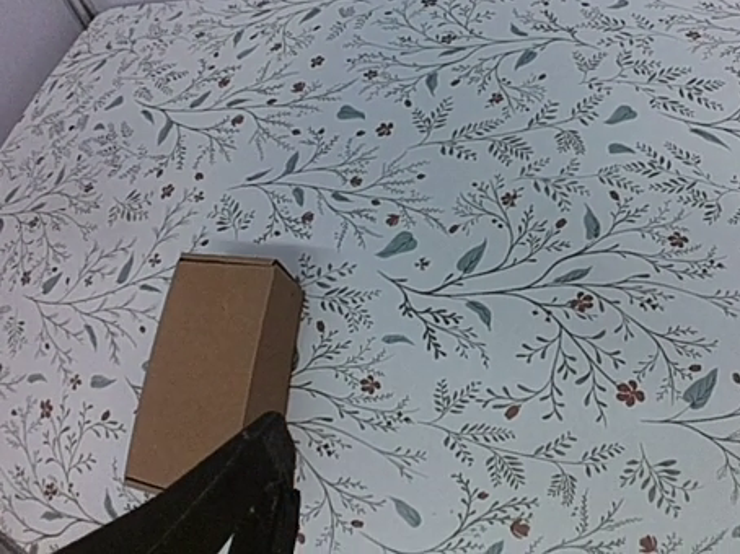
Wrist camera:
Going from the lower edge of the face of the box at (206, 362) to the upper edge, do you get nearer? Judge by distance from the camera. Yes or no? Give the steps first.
Normal (right, down, forward): [-0.29, -0.43, -0.85]
Result: no
